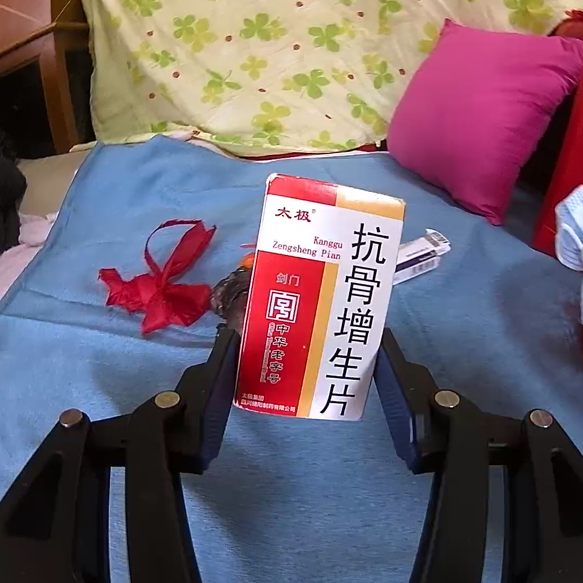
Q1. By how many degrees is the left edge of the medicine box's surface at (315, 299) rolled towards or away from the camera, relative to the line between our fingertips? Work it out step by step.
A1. Normal (right, down, forward): x=0.05, y=0.16, z=-0.99
Line between the fingertips: x=1.00, y=0.01, z=-0.01
Result: 4° towards

